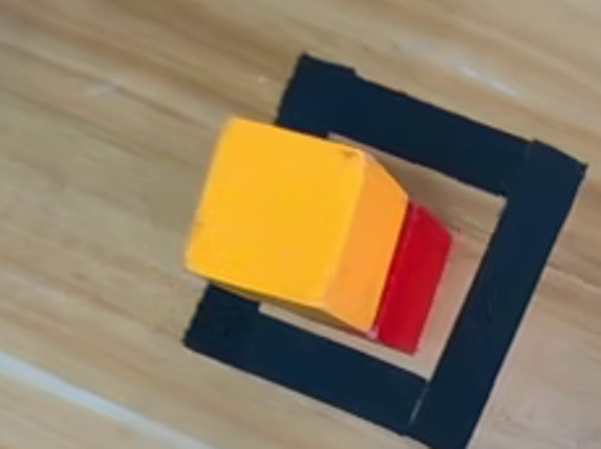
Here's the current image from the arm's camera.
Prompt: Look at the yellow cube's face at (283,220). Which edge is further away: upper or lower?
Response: Upper

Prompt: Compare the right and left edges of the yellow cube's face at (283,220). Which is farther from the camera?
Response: Left

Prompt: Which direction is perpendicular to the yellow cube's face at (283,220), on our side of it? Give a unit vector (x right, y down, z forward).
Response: [-0.37, -0.23, -0.90]

